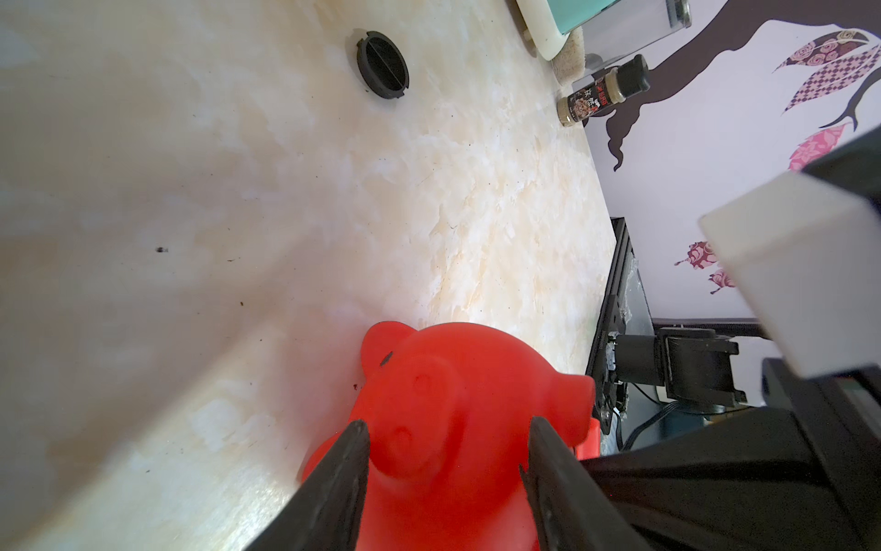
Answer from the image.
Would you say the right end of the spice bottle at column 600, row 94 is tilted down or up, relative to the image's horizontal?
Up.
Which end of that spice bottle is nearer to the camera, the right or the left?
Right.
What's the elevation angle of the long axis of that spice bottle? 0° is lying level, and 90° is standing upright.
84 degrees.
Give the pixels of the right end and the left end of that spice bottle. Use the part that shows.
column 647, row 68 and column 558, row 117
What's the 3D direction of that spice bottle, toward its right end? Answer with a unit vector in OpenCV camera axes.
(0.65, -0.13, -0.74)
